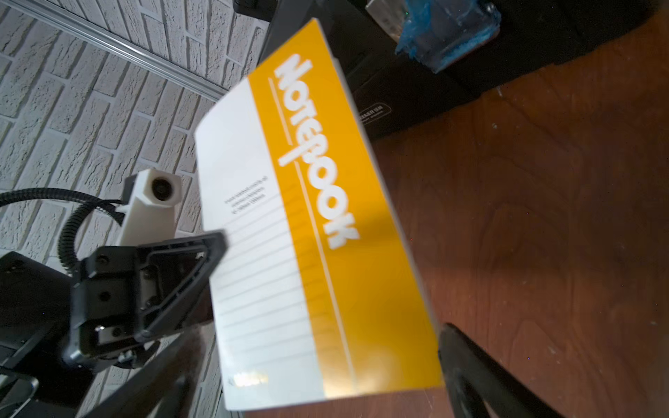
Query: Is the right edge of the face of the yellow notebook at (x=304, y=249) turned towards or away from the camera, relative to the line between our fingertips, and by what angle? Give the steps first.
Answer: Normal (right, down, forward): x=-0.46, y=-0.11, z=-0.88
Line between the fingertips: x=1.00, y=0.01, z=0.04
Result: Towards by 30 degrees
